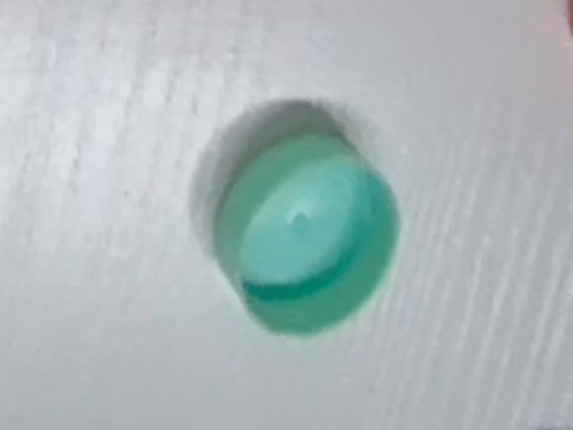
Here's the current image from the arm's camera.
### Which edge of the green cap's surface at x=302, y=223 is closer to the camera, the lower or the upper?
the upper edge

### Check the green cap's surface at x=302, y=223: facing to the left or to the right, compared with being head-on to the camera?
to the right

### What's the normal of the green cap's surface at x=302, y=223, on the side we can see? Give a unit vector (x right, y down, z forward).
(0.43, 0.49, -0.76)

